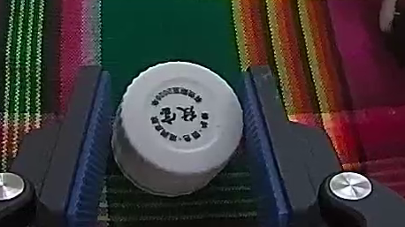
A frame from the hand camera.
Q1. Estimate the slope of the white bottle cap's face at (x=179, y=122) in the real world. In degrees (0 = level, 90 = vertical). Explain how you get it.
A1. Normal (right, down, forward): x=0.23, y=-0.34, z=-0.91
Up: x=0.24, y=-0.37, z=-0.89
Result: 2 deg

